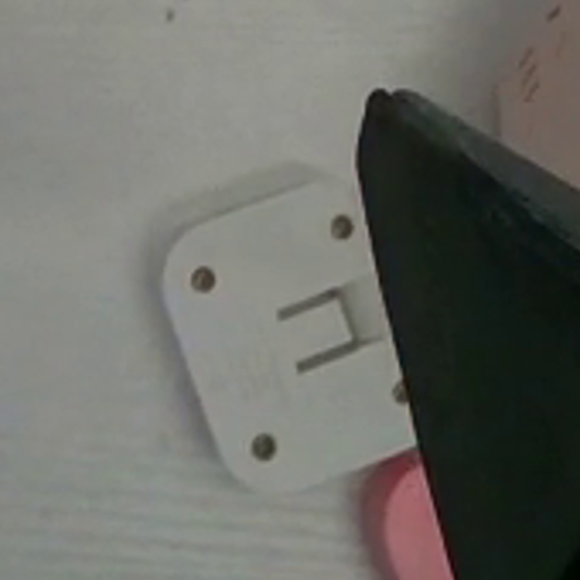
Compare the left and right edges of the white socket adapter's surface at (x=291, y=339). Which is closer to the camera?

The left edge

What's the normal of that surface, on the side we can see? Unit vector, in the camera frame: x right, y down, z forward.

x=0.24, y=0.04, z=-0.97

